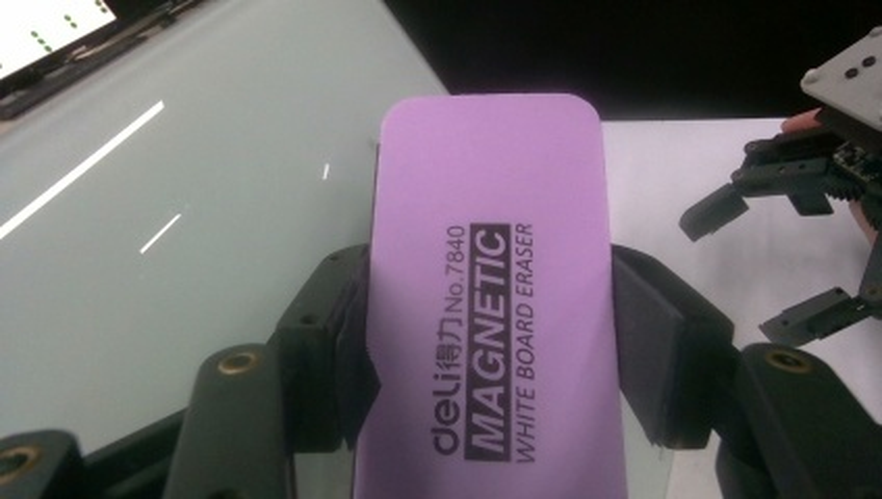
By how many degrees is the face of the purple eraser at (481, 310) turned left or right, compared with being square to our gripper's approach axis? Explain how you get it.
Normal (right, down, forward): [-0.03, -0.27, -0.96]
Fingers: [0.00, -0.30, 0.95]
Result: 2° left
